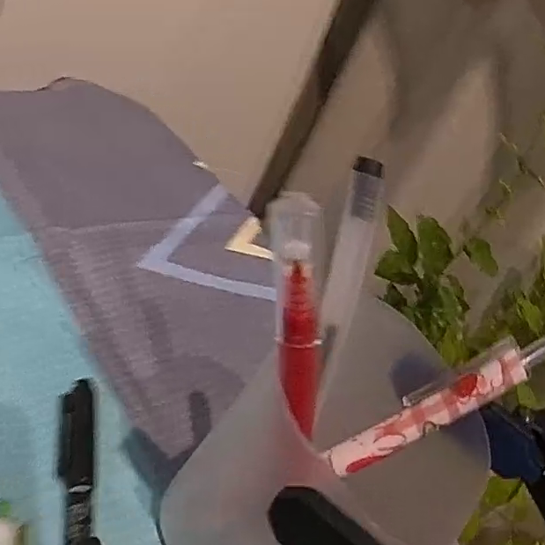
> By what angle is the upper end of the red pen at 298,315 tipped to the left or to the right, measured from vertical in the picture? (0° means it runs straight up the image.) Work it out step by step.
Ends: upper 287,192; lower 298,438
Result: 3 deg left
